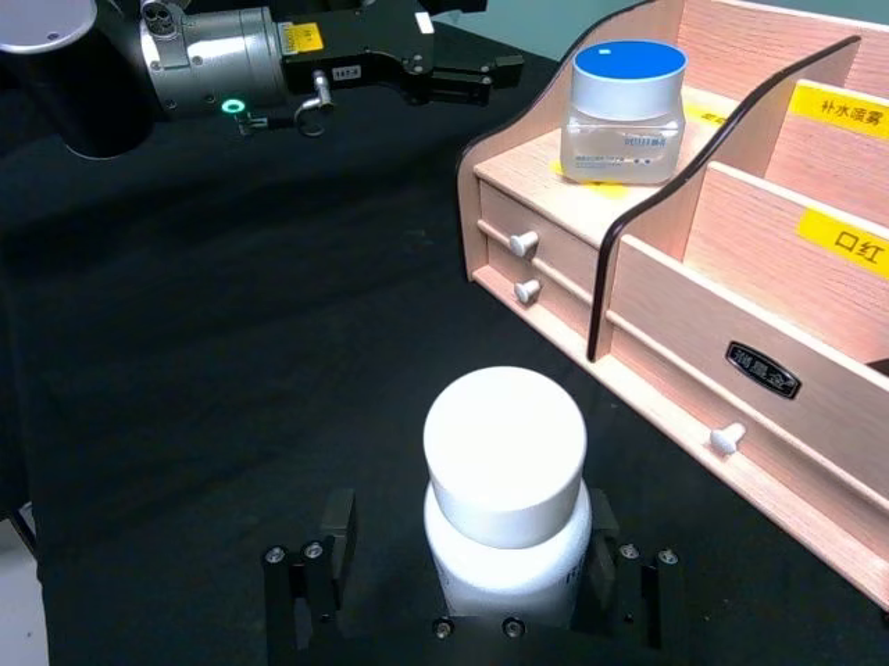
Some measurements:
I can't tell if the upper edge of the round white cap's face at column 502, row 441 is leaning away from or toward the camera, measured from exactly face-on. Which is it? Away.
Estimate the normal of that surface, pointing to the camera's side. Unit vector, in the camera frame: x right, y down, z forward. (-0.10, -0.56, -0.82)
